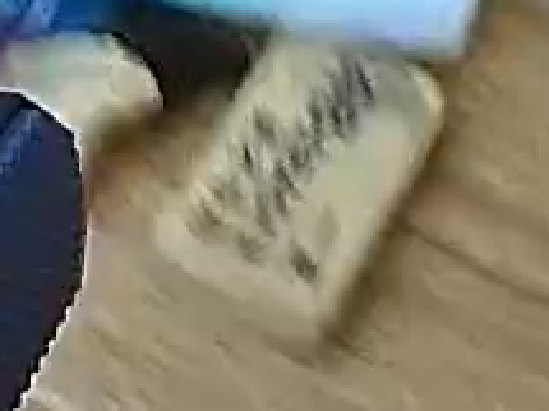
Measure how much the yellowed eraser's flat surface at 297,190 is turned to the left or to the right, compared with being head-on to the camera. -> 0 degrees
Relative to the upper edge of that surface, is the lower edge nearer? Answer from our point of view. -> yes
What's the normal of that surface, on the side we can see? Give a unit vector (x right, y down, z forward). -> x=-0.01, y=-0.48, z=-0.88
